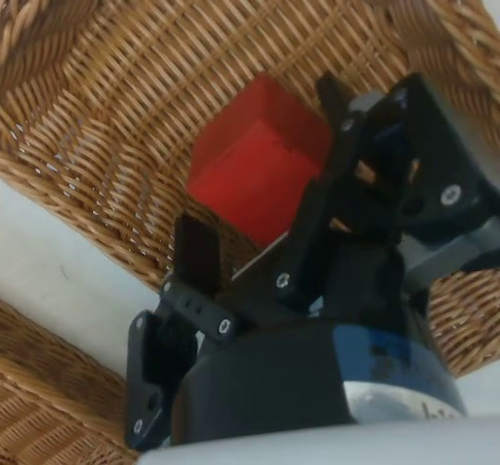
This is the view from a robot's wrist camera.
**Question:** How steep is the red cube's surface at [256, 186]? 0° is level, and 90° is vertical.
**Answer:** 6°

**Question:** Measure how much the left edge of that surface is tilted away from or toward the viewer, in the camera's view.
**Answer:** 3° away

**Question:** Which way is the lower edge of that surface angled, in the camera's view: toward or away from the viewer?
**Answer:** away

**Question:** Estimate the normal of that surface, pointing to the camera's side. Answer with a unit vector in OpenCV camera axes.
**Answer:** x=-0.05, y=0.63, z=-0.78

